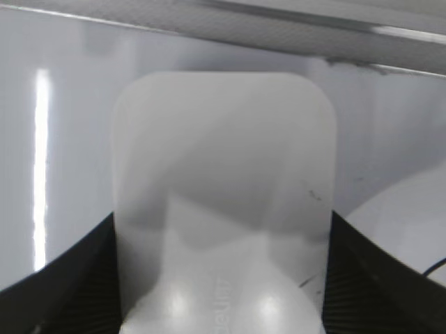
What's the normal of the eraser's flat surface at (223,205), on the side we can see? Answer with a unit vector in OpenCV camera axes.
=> (0.00, 0.20, -0.98)
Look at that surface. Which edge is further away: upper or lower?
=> lower
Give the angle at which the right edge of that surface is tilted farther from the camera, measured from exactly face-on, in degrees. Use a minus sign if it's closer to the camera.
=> 0
